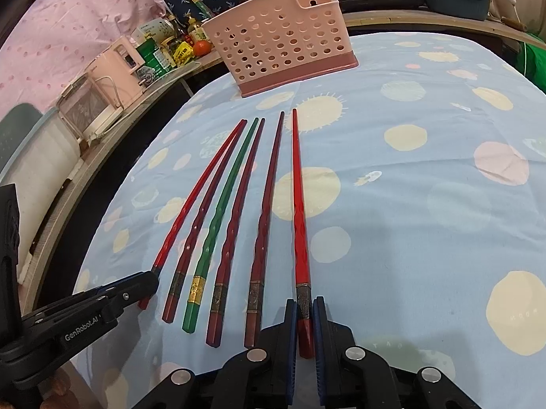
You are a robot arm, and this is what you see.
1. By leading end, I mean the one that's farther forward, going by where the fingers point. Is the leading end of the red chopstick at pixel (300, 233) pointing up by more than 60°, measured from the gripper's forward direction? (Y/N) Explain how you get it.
Ends: upper (294, 108); lower (307, 358)
Axis, lower to upper (right, down, forward): [0.02, -0.75, 0.66]
Fingers: [0.13, -0.09, 0.99]
Result: N
